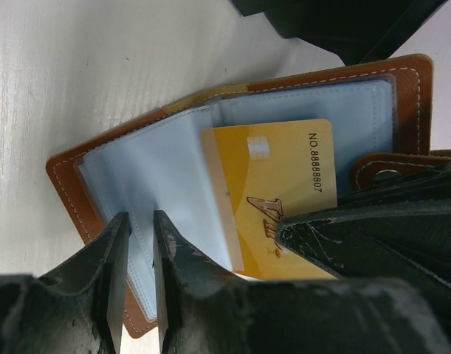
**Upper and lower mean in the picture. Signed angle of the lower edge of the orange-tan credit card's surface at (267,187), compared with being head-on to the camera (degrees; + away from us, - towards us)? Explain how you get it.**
Normal (right, down, forward): x=-0.49, y=0.42, z=-0.77
Result: 29

